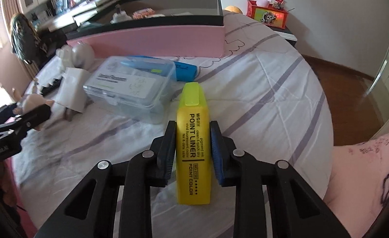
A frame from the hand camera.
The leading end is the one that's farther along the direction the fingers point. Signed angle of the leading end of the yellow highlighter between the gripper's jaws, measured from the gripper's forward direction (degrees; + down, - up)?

-41

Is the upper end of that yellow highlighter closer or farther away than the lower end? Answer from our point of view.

Farther away.

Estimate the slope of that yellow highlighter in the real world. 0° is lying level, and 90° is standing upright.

9 deg.

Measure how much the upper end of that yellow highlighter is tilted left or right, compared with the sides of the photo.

Left by 1 deg.

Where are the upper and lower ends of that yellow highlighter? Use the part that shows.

(192, 82) and (193, 204)

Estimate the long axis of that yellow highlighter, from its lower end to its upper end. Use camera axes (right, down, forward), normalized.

[-0.02, -0.92, 0.39]

